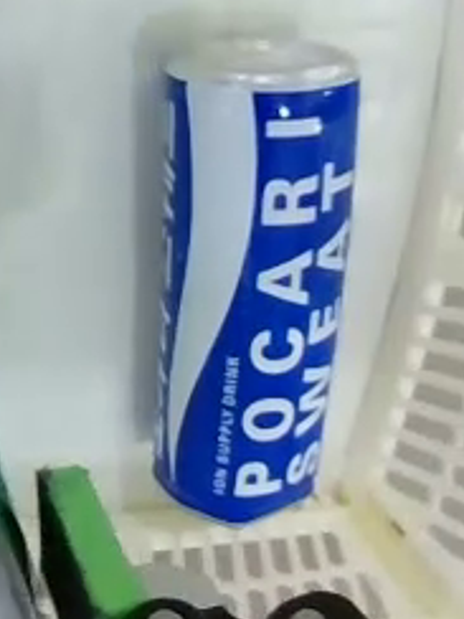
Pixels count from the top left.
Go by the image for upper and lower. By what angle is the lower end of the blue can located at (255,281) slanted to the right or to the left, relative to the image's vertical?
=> 3 degrees left
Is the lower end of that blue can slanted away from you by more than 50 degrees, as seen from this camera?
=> nope
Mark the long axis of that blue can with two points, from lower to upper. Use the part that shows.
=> (233,522) and (258,39)
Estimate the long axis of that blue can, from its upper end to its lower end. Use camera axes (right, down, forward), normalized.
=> x=-0.04, y=0.88, z=0.48
